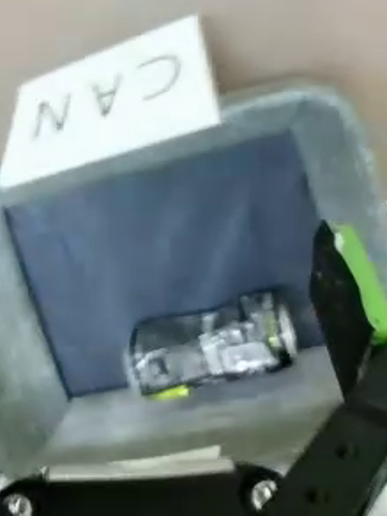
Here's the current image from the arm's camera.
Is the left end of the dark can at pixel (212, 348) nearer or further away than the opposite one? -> Further away
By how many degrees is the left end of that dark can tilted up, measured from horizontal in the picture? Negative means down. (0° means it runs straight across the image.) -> -13
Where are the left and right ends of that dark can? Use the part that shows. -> (129, 365) and (294, 328)
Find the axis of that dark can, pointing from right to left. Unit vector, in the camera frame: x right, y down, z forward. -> x=-0.95, y=0.24, z=0.19
